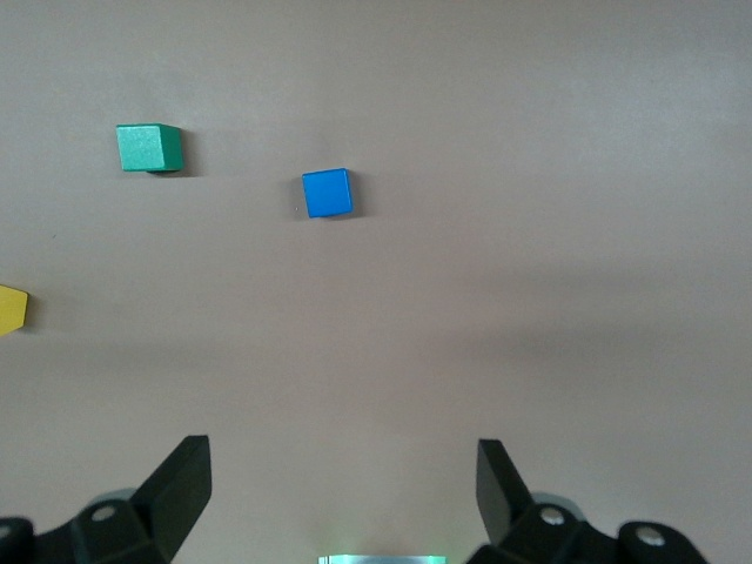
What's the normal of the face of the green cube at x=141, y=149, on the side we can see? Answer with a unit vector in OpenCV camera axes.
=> x=0.01, y=0.22, z=-0.98
